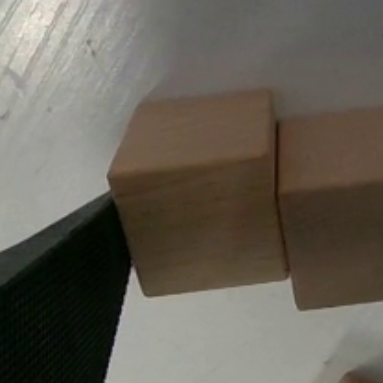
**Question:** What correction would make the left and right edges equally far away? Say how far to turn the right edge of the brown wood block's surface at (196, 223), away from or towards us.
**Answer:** turn it 5 deg away from us

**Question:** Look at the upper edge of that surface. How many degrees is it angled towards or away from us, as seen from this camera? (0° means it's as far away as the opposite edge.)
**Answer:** 33 deg towards

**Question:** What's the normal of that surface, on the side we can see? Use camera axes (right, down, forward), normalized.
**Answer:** (-0.08, 0.51, -0.86)

